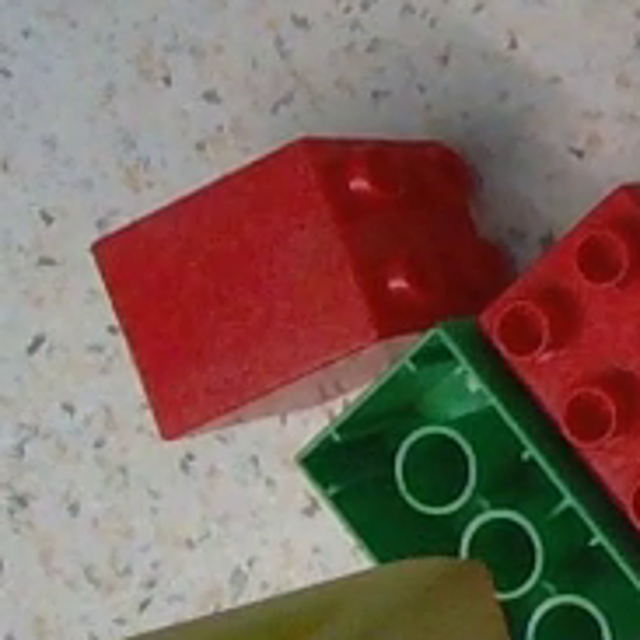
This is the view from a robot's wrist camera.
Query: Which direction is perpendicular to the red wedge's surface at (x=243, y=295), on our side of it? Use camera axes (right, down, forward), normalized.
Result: x=-0.61, y=0.08, z=-0.79
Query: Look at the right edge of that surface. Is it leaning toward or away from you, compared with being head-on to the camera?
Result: Toward
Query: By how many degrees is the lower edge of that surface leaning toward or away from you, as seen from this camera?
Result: 5 degrees away
